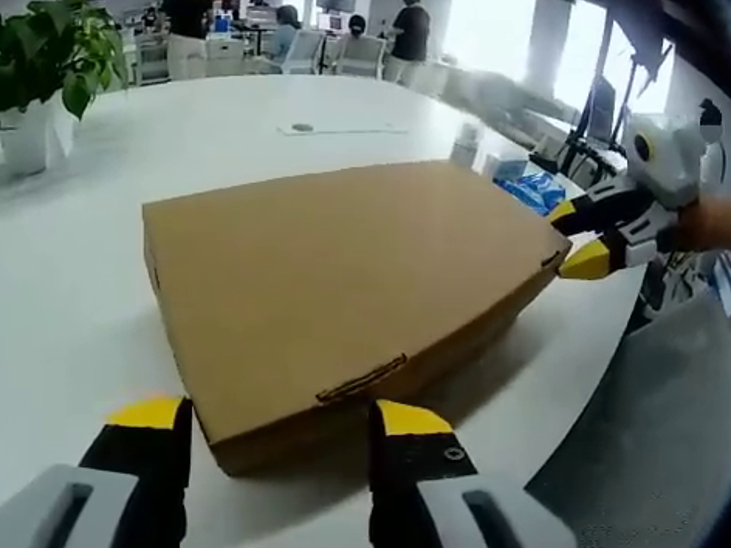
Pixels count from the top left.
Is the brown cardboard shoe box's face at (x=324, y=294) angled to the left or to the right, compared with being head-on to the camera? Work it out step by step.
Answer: Normal (right, down, forward): (0.21, -0.72, -0.66)
Result: to the right
